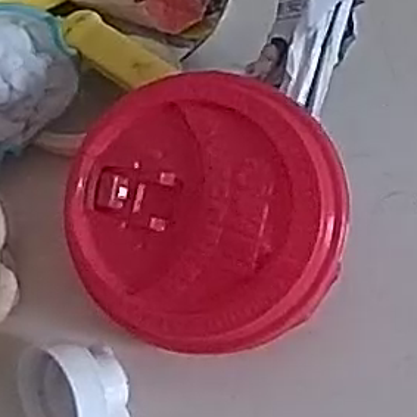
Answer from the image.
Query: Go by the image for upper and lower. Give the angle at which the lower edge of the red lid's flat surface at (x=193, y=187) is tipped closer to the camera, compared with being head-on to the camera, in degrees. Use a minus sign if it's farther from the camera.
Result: 6
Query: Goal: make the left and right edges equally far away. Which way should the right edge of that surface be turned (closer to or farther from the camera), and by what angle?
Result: turn it farther from the camera by 14°
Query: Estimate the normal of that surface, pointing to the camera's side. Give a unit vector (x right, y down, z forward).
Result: x=-0.23, y=-0.07, z=-0.97
